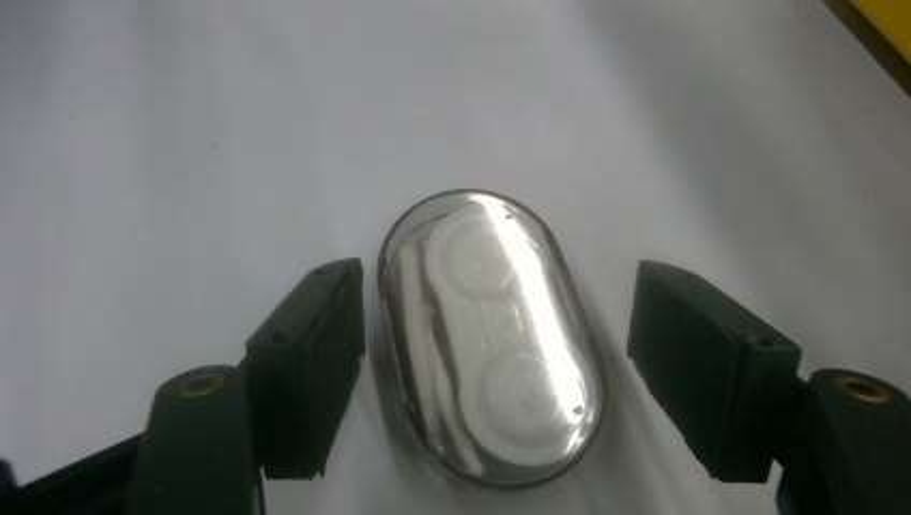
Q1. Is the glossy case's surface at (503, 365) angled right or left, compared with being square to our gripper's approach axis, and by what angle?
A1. 0°

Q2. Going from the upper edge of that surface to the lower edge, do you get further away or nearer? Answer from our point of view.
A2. nearer

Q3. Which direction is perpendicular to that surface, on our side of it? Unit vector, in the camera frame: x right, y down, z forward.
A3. (0.01, -0.45, -0.89)

